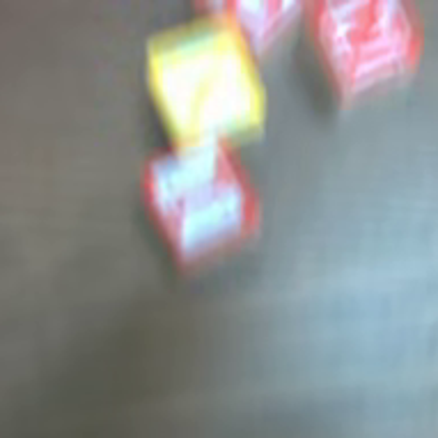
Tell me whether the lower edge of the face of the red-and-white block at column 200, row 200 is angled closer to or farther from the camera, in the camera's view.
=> Closer
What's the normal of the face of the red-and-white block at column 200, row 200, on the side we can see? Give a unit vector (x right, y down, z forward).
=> (-0.11, -0.17, -0.98)
